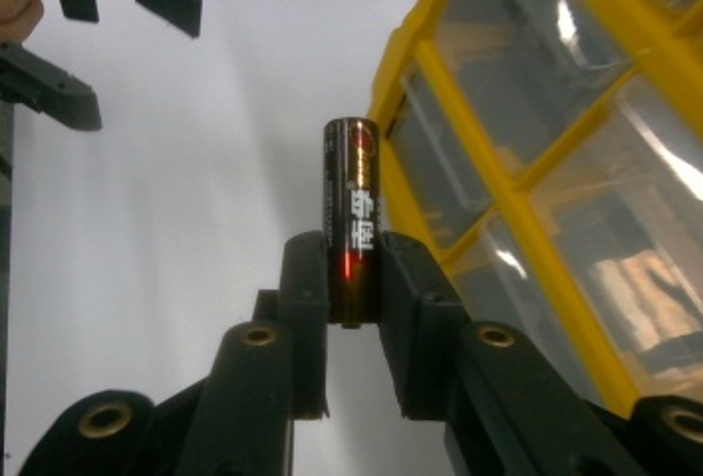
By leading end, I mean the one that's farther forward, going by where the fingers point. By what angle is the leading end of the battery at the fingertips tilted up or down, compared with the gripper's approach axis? up by 62°
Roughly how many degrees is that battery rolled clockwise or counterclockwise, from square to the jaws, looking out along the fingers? clockwise by 1°
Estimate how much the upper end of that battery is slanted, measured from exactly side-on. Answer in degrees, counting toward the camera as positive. -13
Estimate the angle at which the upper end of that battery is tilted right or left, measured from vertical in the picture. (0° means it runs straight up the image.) 0°
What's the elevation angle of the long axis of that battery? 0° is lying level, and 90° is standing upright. 17°
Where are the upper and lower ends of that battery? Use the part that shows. [354, 117] and [353, 326]
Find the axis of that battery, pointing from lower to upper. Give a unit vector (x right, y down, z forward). [0.00, -0.98, 0.17]
